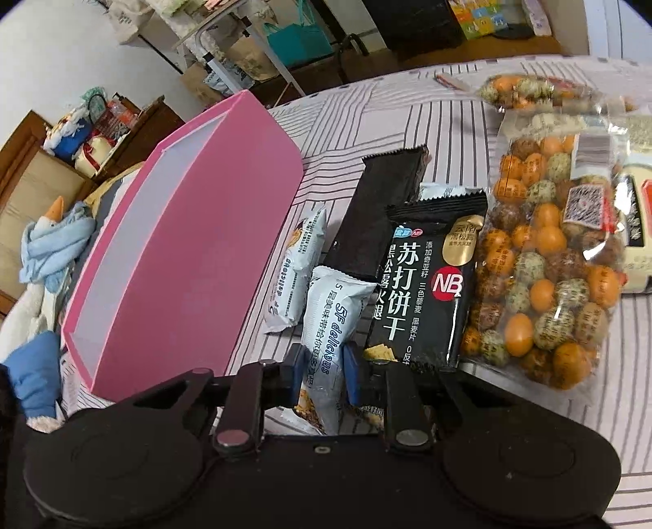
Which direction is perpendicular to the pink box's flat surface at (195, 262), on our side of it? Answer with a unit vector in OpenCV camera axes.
[0.81, 0.03, -0.58]

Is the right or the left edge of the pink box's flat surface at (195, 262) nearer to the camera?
The left edge.

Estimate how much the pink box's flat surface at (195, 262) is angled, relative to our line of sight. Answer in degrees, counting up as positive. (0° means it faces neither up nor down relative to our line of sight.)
-1

